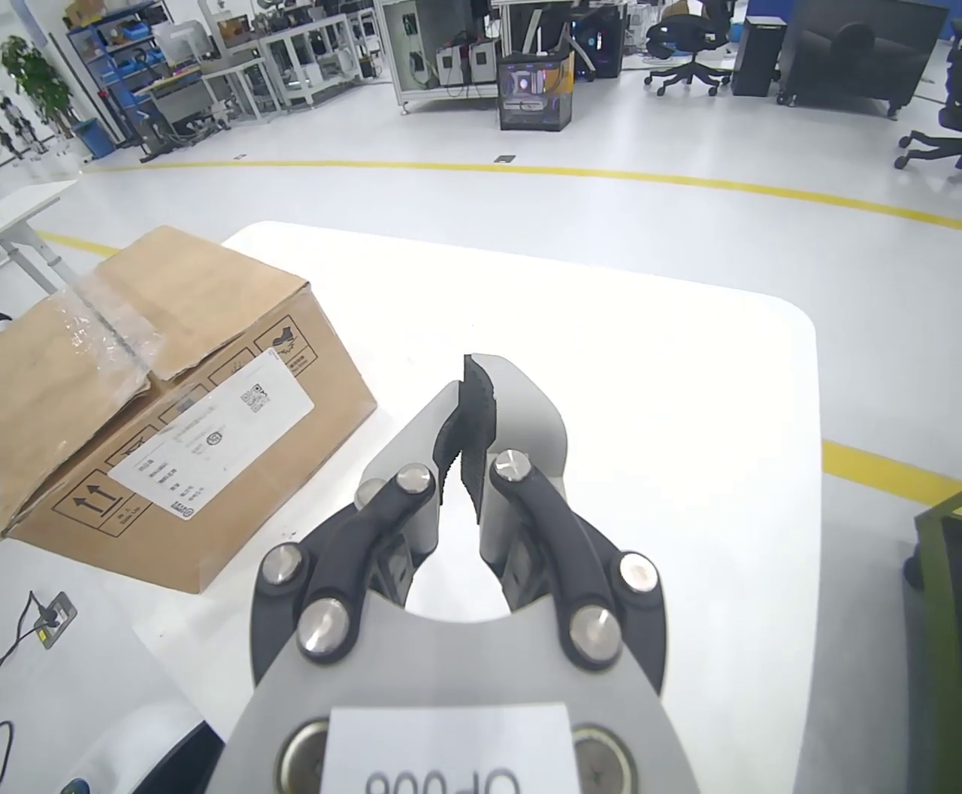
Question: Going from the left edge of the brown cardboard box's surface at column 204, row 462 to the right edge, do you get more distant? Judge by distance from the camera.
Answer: Yep.

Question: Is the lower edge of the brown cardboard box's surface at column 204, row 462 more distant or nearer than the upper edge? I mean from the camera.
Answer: More distant.

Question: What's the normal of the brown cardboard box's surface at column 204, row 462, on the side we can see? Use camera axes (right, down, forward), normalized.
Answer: [0.80, 0.40, -0.45]

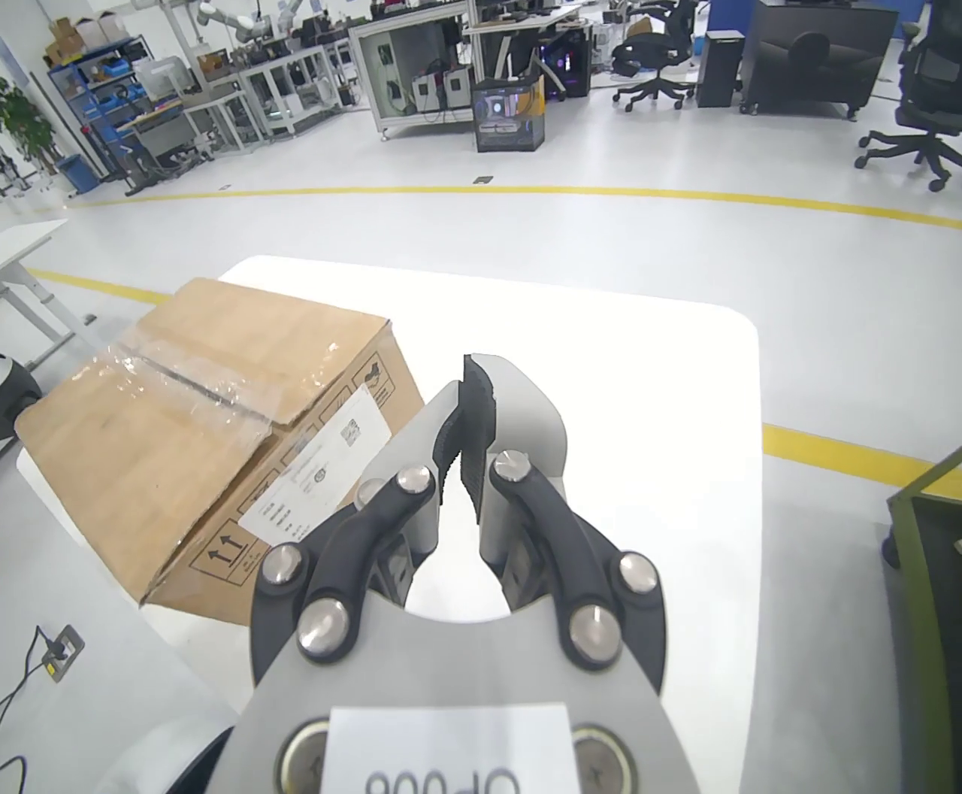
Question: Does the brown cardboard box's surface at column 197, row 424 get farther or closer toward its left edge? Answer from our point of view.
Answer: Farther.

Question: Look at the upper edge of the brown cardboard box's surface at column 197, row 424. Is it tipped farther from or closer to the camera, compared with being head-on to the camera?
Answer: Farther.

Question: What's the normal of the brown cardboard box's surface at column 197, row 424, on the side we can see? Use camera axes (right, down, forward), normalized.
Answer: [-0.12, -0.61, -0.78]

